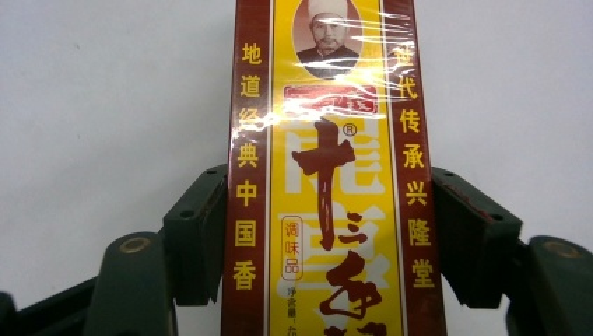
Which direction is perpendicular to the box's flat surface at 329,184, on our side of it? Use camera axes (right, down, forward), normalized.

[-0.01, -0.18, -0.98]

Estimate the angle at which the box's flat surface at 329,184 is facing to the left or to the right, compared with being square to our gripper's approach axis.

1° left

